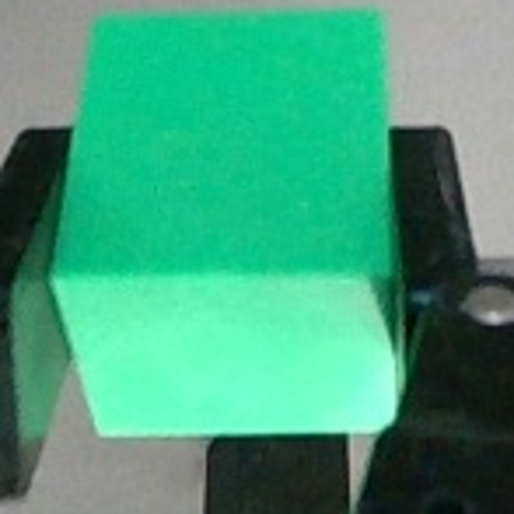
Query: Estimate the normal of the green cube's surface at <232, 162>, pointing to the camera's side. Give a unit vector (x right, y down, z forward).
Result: [-0.05, -0.52, -0.86]
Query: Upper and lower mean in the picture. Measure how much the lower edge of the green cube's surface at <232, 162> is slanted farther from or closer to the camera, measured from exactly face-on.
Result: 35° closer to the camera.
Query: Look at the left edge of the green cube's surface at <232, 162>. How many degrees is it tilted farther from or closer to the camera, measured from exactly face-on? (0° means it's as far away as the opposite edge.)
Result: 5° farther from the camera.
